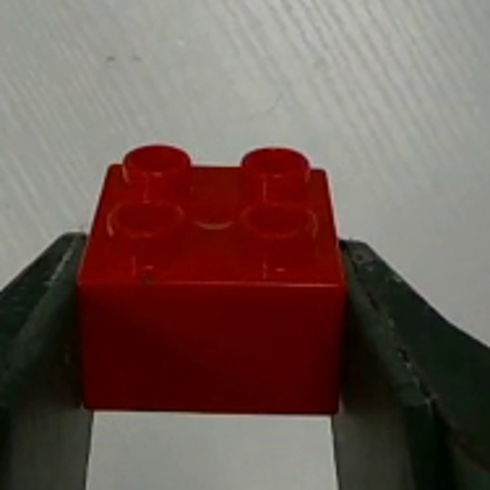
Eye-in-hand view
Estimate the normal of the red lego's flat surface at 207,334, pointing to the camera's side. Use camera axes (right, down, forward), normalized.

x=-0.02, y=0.48, z=-0.88

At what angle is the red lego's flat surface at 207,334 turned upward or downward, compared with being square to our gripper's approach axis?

28° up

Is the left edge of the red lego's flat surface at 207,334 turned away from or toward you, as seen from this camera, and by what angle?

4° away

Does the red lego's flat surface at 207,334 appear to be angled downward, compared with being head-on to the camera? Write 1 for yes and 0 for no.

1

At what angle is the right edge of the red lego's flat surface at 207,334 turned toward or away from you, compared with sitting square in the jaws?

2° toward

